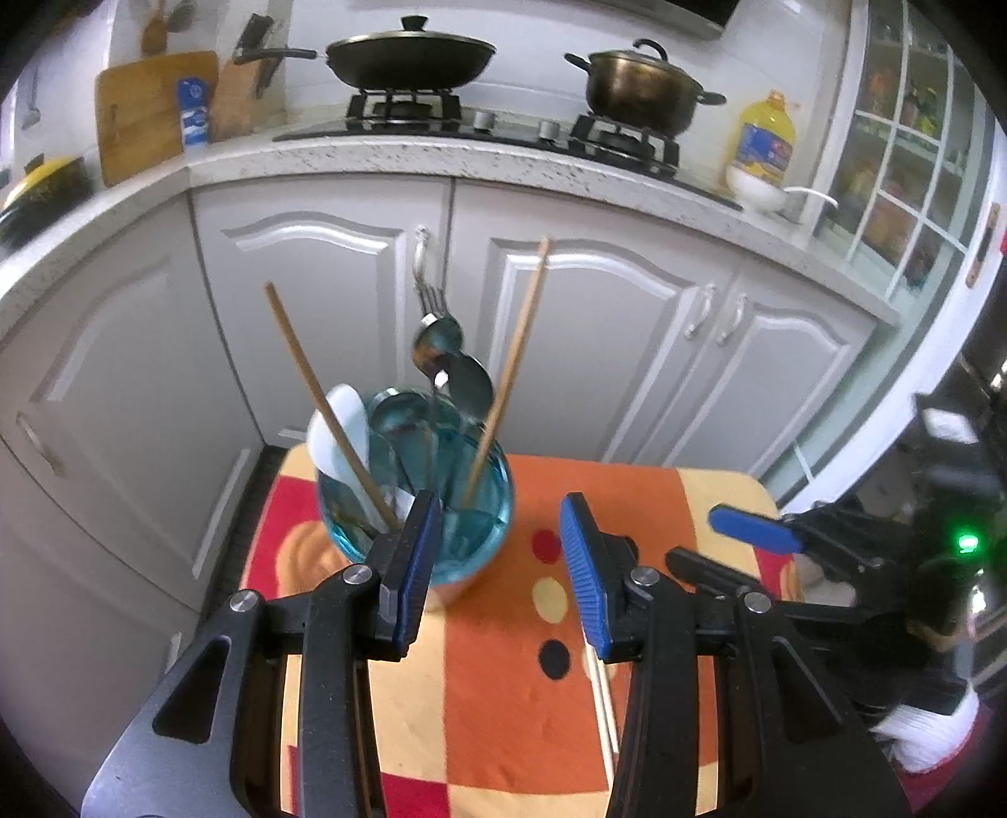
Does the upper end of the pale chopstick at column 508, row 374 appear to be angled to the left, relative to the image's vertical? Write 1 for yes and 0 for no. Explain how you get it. Ends: upper column 552, row 239; lower column 464, row 509
Result: 0
